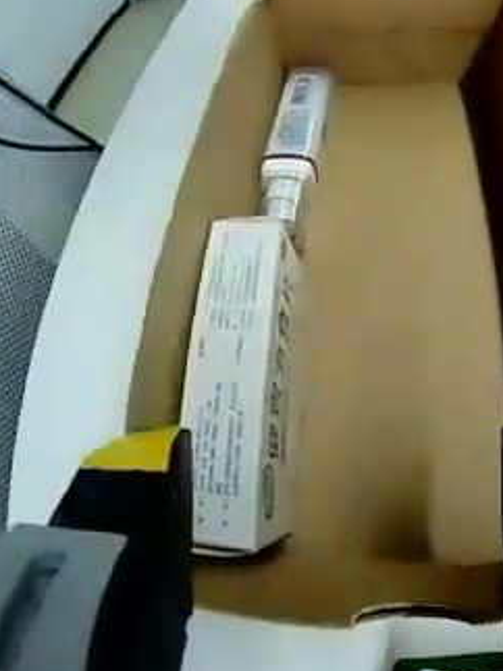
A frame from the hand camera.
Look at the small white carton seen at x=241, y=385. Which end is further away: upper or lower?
the upper end
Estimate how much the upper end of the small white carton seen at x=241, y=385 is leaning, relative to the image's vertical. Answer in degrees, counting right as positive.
1
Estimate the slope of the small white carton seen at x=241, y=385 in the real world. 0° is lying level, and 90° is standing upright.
4°
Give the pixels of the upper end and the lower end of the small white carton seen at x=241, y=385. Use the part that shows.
x=248, y=217 and x=245, y=552
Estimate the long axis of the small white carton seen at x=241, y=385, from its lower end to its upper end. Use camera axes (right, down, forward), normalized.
x=0.03, y=-0.96, z=0.28
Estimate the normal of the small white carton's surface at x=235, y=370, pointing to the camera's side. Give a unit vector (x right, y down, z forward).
x=-0.23, y=-0.33, z=-0.91
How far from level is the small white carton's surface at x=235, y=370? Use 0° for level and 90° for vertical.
2°
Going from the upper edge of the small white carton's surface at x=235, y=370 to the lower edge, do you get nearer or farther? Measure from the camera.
nearer
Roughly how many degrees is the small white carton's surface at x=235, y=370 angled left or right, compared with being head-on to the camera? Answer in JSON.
{"direction": "left", "degrees": 16}
